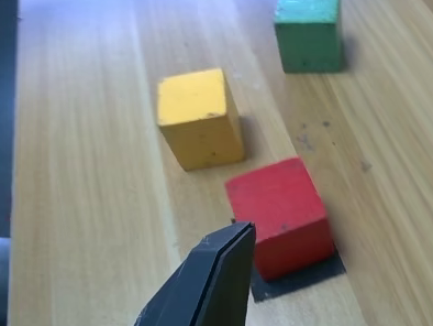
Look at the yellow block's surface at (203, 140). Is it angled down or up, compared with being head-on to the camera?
Down.
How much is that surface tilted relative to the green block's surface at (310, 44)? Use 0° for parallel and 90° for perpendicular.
14°.
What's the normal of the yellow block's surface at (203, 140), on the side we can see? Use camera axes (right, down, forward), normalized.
[0.06, 0.77, -0.64]
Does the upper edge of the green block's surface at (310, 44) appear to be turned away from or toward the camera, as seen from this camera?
Toward the camera.
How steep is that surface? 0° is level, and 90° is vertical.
86°.
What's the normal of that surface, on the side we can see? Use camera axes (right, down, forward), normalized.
[-0.15, 0.83, -0.53]
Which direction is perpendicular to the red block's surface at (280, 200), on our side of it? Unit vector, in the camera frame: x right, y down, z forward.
[-0.27, -0.62, -0.73]
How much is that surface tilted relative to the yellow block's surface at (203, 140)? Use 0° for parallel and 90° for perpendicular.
88°.
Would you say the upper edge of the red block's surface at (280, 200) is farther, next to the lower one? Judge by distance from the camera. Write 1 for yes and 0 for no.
1
